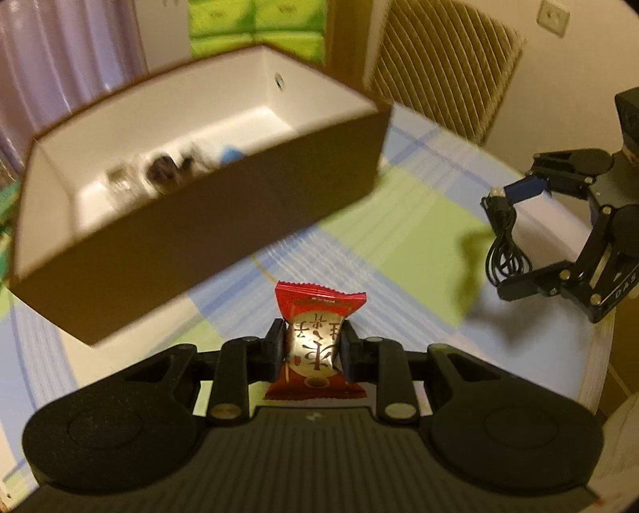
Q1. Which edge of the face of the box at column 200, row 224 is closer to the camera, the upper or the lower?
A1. Upper.

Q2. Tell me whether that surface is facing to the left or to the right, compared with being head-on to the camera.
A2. Right.

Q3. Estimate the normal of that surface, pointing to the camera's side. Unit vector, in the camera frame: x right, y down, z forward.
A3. [0.59, 0.70, -0.40]

